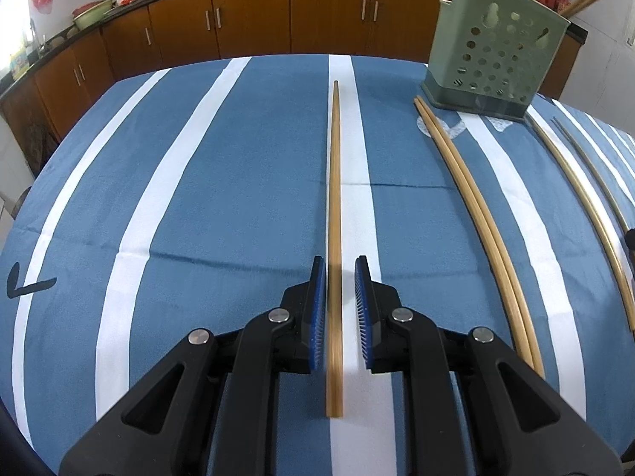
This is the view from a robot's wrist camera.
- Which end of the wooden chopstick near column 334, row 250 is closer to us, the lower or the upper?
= Lower
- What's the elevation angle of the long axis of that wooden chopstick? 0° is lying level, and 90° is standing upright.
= 1°
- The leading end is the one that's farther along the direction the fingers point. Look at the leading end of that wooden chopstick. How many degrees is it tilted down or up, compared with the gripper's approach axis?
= 36° up
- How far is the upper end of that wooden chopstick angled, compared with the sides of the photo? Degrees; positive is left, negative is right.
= 0
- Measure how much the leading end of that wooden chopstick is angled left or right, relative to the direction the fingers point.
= 0°
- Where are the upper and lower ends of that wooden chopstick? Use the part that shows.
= column 335, row 81 and column 335, row 417
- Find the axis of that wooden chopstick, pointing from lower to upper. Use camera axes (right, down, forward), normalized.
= [0.04, -0.87, 0.50]
